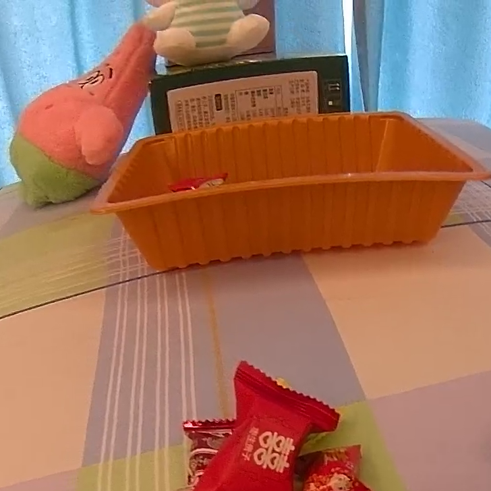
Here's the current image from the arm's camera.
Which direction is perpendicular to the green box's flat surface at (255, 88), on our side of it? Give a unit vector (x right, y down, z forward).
x=0.16, y=0.34, z=-0.93
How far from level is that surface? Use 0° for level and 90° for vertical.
85°.
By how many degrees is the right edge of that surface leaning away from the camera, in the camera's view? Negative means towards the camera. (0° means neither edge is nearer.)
9
